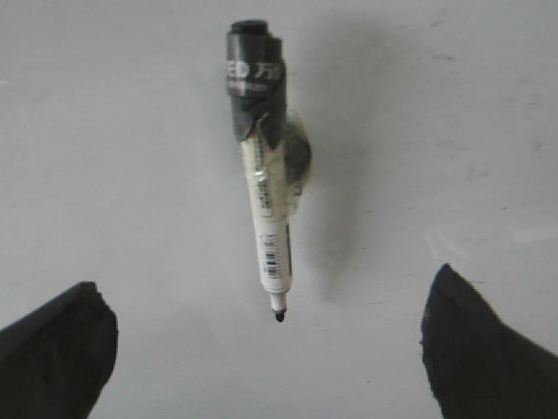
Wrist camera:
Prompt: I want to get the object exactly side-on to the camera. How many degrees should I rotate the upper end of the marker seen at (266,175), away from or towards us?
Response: turn it 31 degrees away from us

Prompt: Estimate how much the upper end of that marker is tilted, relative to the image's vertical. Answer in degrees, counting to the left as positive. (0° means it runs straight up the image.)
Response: 5

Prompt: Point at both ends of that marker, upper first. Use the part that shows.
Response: (252,20) and (280,321)

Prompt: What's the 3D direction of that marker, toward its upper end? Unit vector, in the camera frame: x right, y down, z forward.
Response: [-0.07, -0.84, -0.54]

